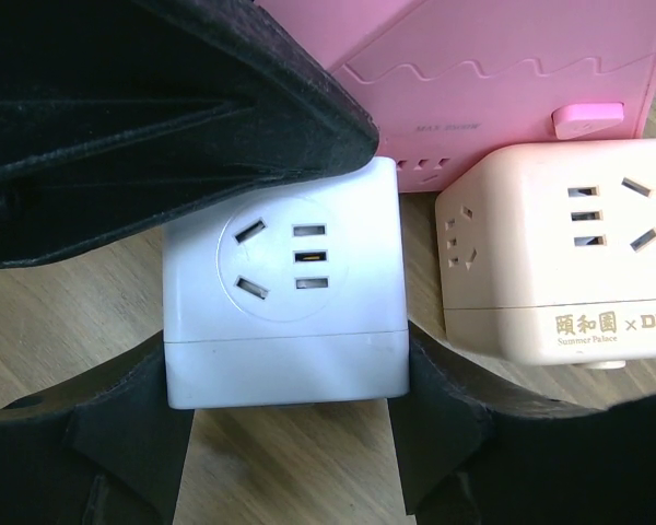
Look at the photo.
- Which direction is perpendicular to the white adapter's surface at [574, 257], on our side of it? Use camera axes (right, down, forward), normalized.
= (0.03, -0.11, -0.99)
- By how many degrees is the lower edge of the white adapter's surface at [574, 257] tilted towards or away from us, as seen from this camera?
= 8 degrees towards
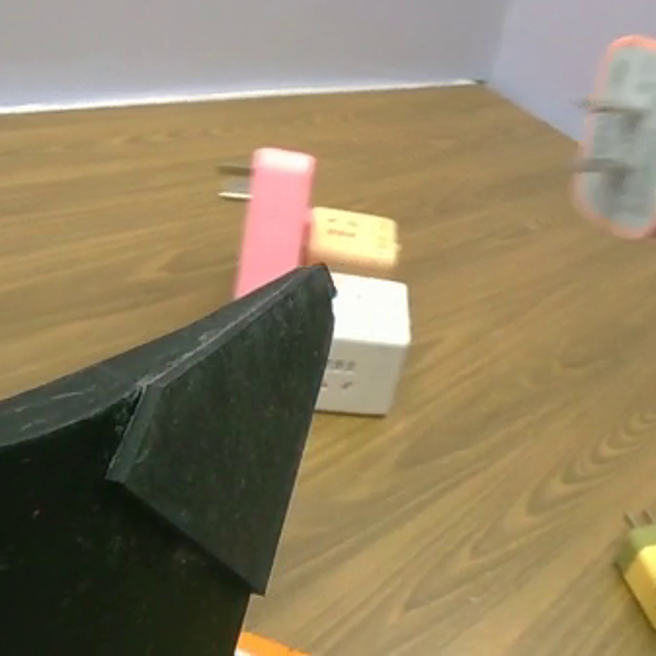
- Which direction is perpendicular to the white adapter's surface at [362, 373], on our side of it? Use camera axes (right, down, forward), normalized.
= (-0.02, 0.62, -0.79)
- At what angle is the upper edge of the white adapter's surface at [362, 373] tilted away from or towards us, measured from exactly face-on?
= 41 degrees towards
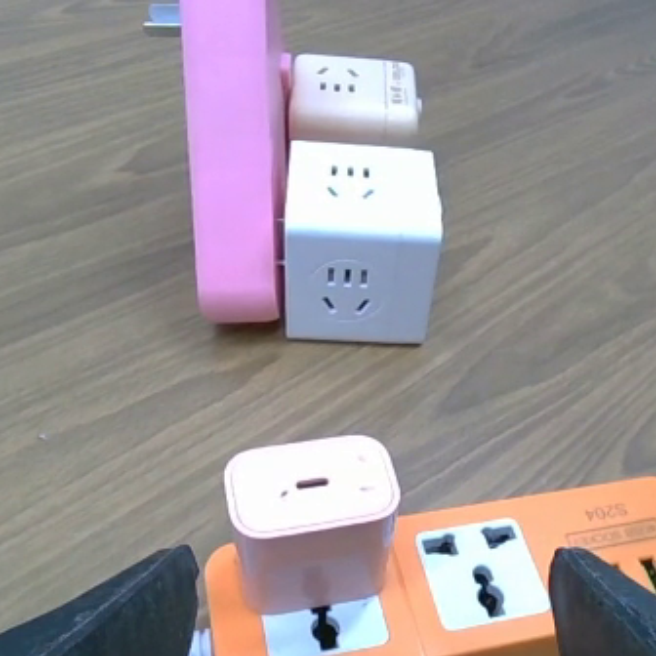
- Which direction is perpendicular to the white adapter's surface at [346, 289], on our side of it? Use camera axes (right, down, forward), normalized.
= (0.00, 0.67, -0.74)
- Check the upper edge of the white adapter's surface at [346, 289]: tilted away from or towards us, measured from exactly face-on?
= towards
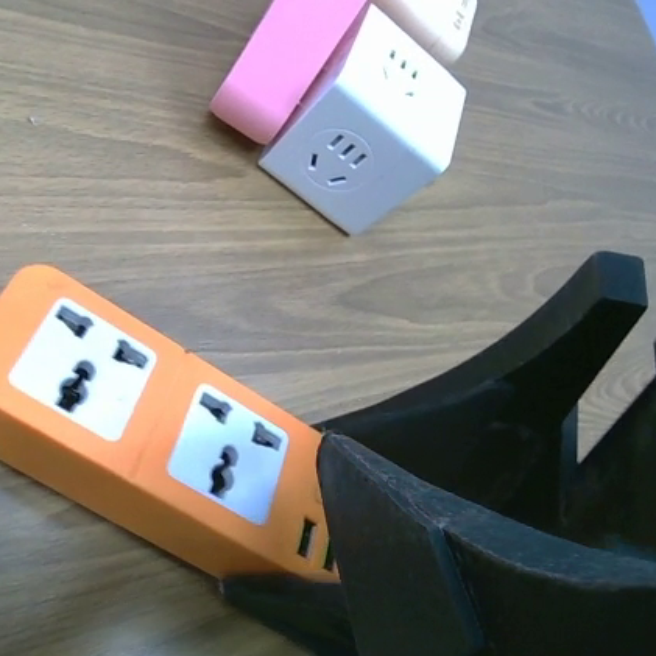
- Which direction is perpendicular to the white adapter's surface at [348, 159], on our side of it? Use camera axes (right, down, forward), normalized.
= (-0.21, 0.75, -0.63)
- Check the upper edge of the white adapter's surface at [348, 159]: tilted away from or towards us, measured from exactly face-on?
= towards
